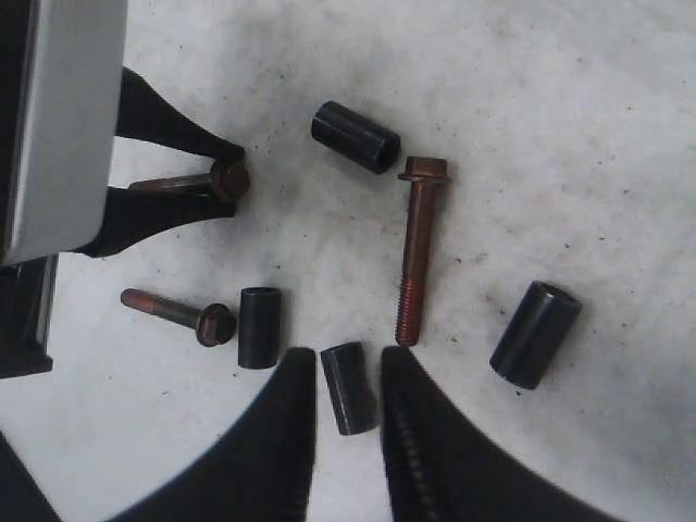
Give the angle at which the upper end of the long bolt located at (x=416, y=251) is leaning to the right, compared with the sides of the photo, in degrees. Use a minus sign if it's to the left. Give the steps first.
Ends: upper (x=425, y=157); lower (x=407, y=346)
Result: 5
